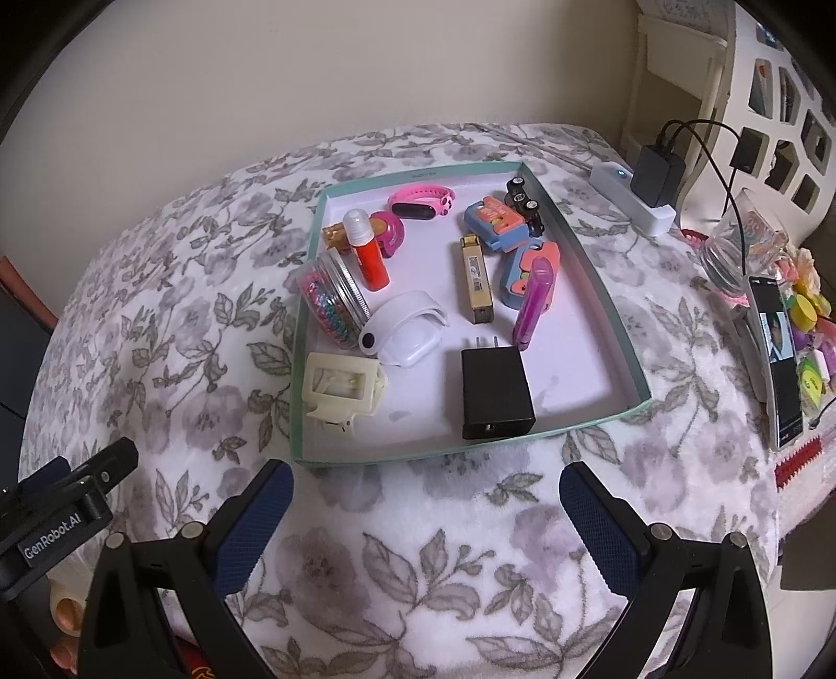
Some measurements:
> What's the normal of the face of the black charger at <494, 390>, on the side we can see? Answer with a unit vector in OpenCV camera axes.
(-0.11, -0.59, -0.80)
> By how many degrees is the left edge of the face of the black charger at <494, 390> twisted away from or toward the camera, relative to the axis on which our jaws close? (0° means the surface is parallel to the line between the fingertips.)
6° away
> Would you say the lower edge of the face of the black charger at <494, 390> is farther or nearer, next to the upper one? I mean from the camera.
nearer
